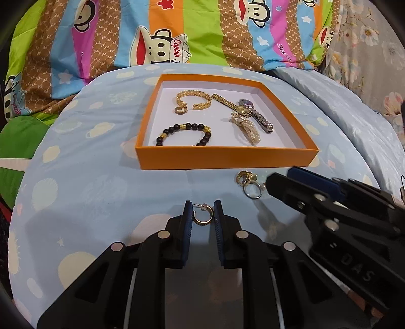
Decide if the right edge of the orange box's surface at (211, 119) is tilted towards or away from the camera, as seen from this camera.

away from the camera

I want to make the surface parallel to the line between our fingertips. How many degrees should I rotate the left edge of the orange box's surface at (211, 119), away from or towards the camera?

turn it away from the camera by 5°

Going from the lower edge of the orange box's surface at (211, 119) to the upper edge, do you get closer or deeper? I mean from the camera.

deeper

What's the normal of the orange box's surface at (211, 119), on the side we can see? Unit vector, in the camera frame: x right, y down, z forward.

(0.10, -0.63, -0.77)

